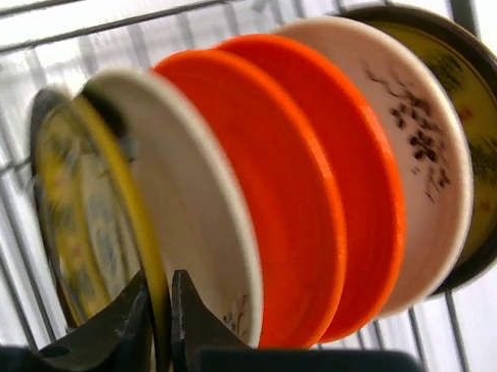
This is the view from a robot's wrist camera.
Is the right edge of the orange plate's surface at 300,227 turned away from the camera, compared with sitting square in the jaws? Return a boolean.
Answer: False
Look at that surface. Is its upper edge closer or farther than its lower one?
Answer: Closer.
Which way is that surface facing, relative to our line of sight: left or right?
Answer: Left.
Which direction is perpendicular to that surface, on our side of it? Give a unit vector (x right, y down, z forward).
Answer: [-0.64, 0.16, -0.75]
